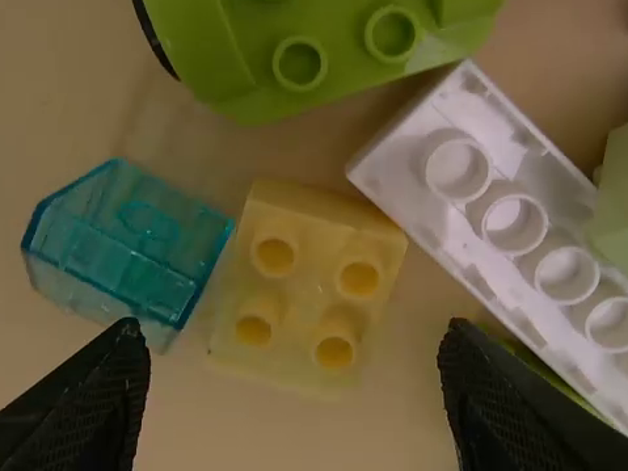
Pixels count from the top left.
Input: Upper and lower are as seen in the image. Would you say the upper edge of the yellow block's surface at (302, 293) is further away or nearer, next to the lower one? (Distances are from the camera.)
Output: Nearer
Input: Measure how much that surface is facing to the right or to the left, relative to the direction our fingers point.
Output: 4° to the left
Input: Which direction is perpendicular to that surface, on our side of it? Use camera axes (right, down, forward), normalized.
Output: [-0.02, 0.34, -0.94]
